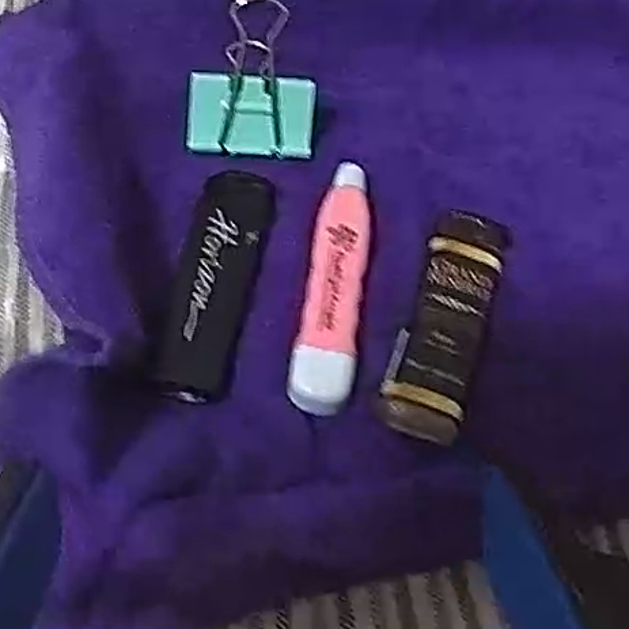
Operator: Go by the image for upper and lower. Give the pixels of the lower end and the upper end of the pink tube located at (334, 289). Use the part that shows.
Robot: (319, 416) and (348, 163)
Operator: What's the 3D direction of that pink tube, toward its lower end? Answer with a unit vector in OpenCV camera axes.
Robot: [-0.10, 0.79, -0.60]
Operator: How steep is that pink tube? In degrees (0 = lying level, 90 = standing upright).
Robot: 1°
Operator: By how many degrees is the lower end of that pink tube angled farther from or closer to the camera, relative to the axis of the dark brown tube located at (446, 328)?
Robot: closer by 1°
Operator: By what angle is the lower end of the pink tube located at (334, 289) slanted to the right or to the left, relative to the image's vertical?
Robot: left by 6°
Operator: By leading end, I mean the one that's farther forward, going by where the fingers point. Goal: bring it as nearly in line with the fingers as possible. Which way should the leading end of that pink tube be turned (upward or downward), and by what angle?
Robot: turn it down by 34°
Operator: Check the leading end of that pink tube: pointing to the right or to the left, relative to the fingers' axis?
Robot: right
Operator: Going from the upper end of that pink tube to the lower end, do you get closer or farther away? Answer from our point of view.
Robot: closer
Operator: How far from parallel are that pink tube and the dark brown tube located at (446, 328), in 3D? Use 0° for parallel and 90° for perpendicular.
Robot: 12°
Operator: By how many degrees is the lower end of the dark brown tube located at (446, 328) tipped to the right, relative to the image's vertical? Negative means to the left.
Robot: -16
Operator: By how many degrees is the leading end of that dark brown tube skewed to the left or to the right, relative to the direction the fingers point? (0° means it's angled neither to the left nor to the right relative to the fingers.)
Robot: right by 24°
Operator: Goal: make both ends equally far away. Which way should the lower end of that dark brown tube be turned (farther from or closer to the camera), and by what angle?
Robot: turn it farther from the camera by 39°
